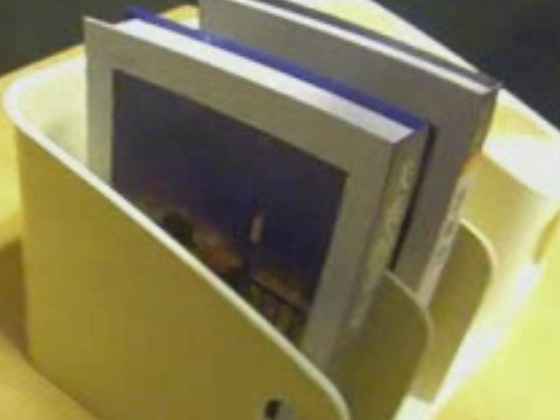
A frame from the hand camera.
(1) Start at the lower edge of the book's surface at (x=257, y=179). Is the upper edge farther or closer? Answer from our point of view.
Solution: closer
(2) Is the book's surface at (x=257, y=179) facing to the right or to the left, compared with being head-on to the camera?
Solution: left
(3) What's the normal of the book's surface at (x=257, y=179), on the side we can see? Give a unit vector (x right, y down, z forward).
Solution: x=-0.58, y=0.32, z=-0.75
